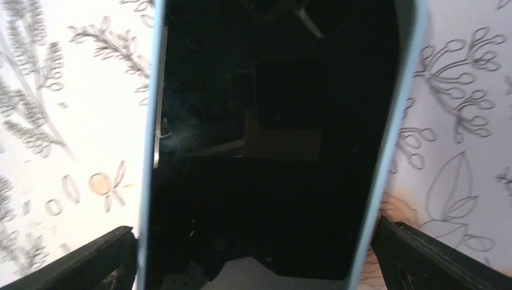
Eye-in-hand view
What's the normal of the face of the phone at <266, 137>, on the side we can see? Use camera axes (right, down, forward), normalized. x=-0.06, y=0.16, z=-0.99
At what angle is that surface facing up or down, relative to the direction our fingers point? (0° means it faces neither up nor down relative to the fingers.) up by 16°
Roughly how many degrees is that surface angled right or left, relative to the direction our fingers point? left by 2°
